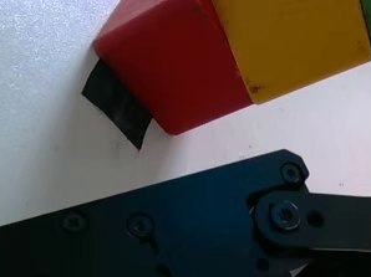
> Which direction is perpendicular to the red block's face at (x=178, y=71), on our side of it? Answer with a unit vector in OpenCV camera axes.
[-0.27, 0.64, -0.72]
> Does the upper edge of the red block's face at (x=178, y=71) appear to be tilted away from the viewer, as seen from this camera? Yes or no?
No.
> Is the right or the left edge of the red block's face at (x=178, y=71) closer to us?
The right edge.
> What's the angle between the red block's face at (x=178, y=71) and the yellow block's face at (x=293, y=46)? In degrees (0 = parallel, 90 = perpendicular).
2 deg.
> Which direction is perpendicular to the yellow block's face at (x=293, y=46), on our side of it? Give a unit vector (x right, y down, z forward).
[-0.28, 0.61, -0.74]
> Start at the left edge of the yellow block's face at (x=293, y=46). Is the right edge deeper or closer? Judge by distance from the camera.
Closer.
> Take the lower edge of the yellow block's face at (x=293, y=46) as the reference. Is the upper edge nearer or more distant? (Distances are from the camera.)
Nearer.
